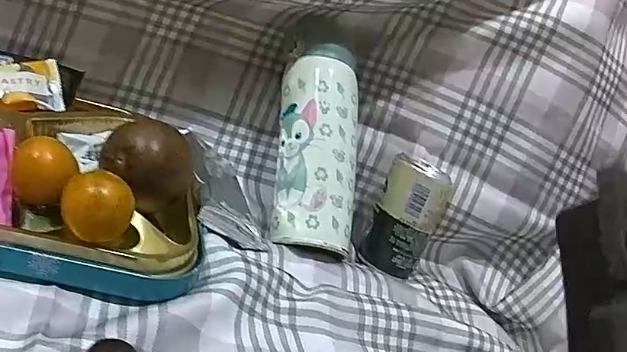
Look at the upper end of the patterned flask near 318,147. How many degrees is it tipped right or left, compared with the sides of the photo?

3 degrees right

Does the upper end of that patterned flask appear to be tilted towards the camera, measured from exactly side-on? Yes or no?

no

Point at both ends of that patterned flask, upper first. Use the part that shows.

320,41 and 310,254

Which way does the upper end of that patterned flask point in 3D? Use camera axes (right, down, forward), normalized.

[0.08, -0.95, 0.29]

